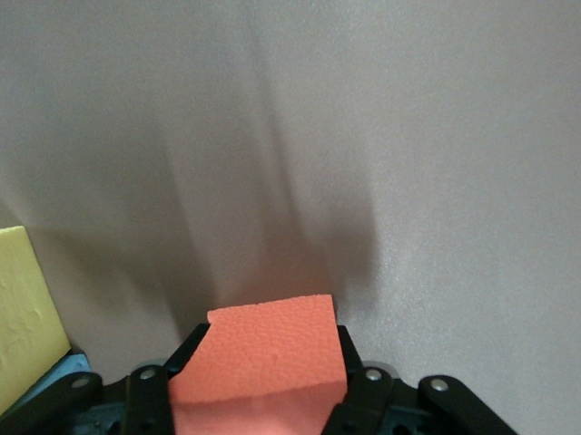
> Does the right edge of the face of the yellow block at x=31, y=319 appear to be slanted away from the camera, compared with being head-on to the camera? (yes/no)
Yes.
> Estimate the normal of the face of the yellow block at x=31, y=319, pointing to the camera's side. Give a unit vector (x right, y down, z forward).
x=0.98, y=-0.16, z=-0.09
